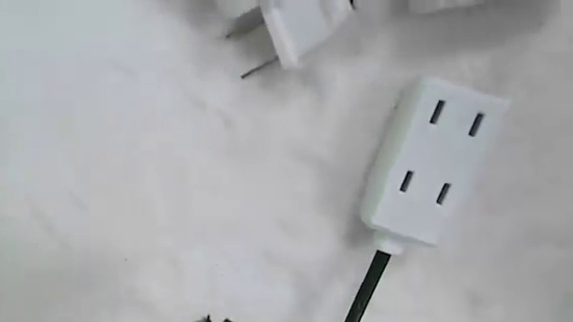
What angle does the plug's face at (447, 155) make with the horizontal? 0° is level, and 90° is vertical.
8°

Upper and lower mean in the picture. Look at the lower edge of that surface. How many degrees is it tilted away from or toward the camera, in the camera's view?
away from the camera by 10°

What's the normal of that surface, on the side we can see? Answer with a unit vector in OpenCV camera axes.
[-0.06, 0.18, -0.98]

